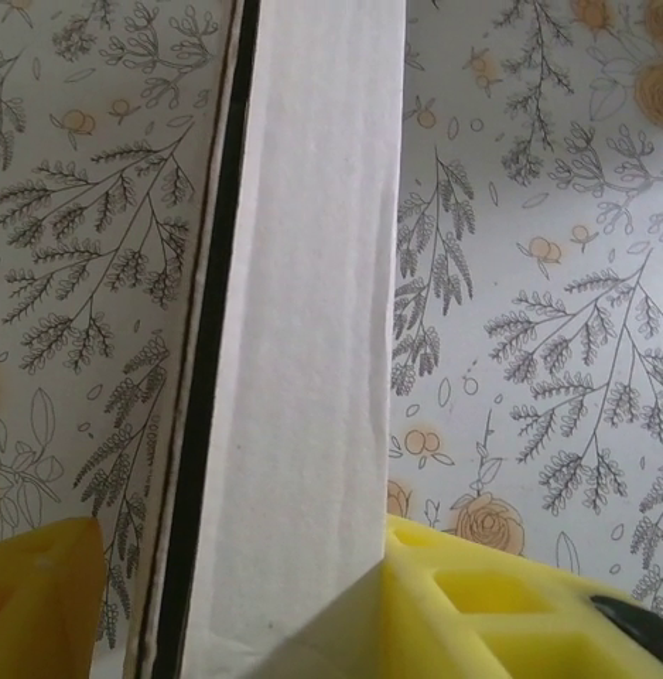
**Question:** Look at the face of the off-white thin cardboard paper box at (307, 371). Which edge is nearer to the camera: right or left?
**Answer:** The left edge

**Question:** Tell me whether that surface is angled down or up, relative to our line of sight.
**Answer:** Up

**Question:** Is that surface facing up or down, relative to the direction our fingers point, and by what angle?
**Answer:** 39 deg up

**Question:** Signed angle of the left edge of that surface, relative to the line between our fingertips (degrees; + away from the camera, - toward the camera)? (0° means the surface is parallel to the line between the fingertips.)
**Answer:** -10

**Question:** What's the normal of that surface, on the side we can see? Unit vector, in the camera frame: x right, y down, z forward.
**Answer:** [0.35, -0.24, -0.91]

